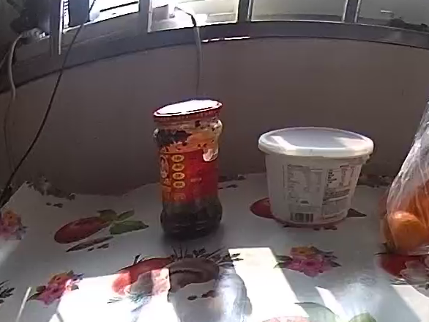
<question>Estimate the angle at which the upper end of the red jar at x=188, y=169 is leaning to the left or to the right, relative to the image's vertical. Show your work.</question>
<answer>Ends: upper x=189, y=100; lower x=190, y=238
Result: 1 degree left</answer>
